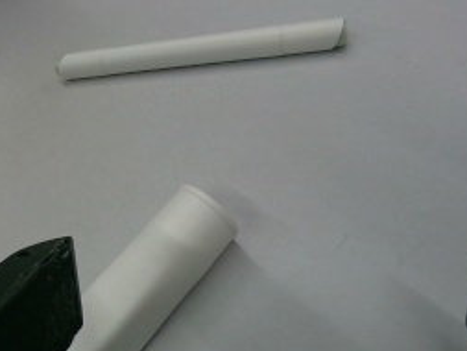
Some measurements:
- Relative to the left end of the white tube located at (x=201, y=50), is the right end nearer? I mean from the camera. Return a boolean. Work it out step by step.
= Ends: right (x=344, y=33); left (x=57, y=69)
Axis, left to right (right, down, forward): [0.97, -0.04, -0.24]
Result: true
